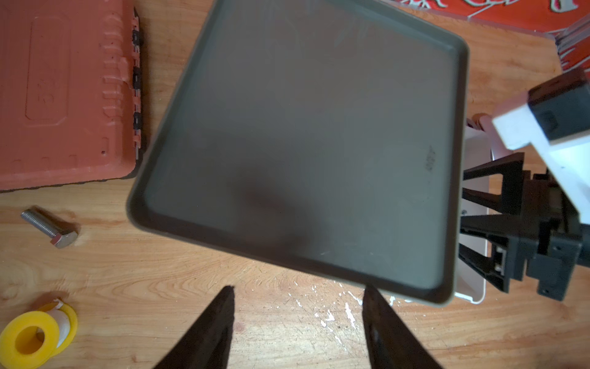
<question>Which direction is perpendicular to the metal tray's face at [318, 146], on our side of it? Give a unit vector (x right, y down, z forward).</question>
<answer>x=0.17, y=-0.17, z=-0.97</answer>
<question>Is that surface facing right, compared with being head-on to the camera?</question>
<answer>yes</answer>
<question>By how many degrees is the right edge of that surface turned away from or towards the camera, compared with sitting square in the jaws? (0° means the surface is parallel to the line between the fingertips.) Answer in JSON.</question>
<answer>{"direction": "away", "degrees": 10}</answer>
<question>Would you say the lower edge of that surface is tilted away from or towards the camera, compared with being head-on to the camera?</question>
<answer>towards</answer>
